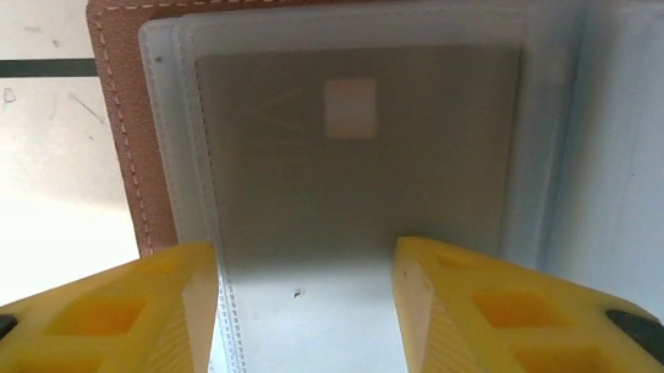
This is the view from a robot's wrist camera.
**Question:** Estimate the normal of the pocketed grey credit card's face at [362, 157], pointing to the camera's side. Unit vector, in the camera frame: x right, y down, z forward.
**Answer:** x=-0.05, y=0.56, z=-0.83

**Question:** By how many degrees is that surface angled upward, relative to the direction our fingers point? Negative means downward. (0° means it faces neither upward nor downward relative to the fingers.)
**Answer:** 4

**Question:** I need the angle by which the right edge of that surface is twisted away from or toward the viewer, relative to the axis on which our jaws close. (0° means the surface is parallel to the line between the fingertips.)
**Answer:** 6° toward the viewer

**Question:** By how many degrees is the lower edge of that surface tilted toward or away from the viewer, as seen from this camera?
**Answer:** 31° away from the viewer

